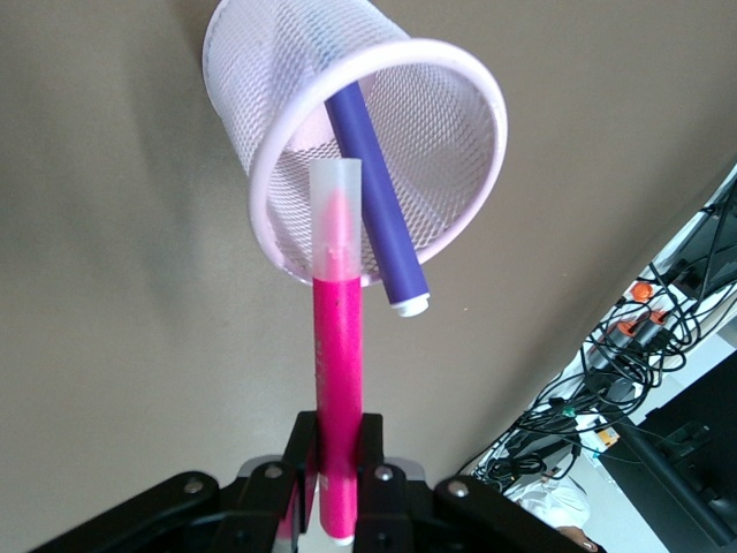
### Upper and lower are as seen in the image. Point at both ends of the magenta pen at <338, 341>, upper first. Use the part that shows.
<336, 159> and <339, 544>

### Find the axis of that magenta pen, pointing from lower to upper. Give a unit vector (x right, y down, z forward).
x=0.01, y=-0.97, z=-0.24

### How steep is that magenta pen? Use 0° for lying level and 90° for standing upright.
31 deg.

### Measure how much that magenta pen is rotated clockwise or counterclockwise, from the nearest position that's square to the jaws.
Clockwise by 1 deg.

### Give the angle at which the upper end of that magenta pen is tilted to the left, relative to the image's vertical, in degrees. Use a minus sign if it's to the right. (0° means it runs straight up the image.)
0

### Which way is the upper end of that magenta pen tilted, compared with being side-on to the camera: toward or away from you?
Toward me.

